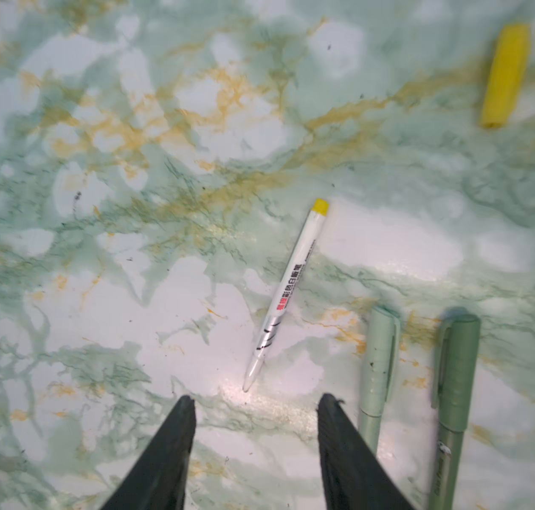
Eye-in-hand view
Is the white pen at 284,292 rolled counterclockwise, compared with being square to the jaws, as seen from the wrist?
Nope.
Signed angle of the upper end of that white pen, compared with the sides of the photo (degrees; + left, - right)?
-23
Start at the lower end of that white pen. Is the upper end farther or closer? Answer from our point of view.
Closer.
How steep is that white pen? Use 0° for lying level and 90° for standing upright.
1 deg.
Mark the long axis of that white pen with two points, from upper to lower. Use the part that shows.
323,199 and 243,391
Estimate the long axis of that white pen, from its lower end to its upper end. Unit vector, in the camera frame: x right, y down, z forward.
(0.38, -0.90, -0.22)
